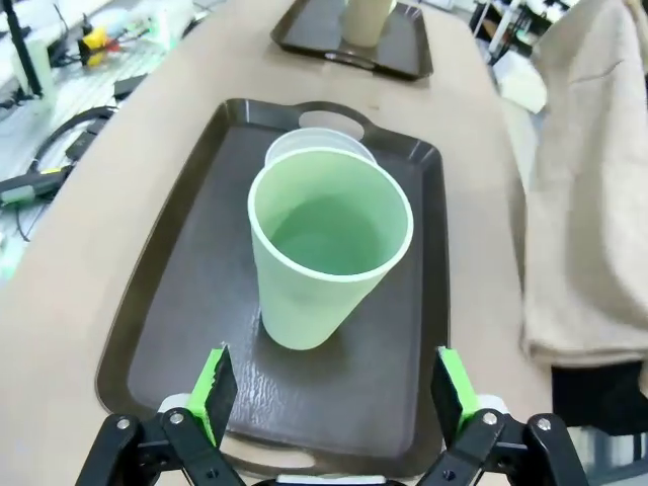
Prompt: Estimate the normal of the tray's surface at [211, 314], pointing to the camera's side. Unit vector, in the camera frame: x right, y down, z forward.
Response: (0.17, -0.54, -0.83)

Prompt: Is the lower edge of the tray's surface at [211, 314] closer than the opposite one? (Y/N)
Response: Y

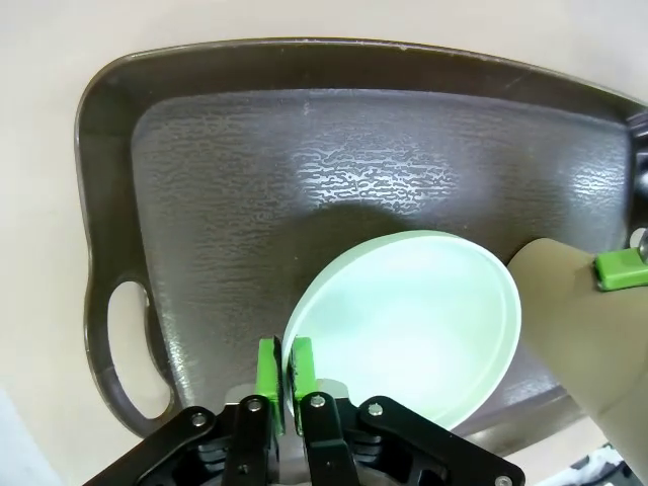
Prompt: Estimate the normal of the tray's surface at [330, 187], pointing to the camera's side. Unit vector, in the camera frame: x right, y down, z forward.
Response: (0.19, 0.28, -0.94)

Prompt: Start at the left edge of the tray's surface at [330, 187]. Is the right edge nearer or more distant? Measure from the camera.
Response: More distant.

